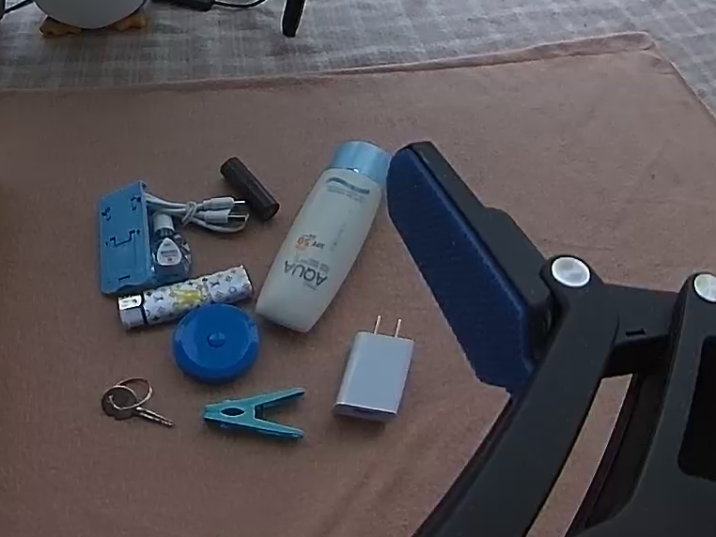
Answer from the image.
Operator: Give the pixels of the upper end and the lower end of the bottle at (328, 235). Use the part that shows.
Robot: (372, 144) and (279, 324)
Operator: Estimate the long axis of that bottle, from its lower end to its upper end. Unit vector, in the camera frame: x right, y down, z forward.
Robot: x=0.35, y=-0.82, z=0.45
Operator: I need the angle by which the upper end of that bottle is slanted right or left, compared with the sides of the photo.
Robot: 27° right
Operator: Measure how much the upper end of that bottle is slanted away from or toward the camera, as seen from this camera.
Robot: 29° away
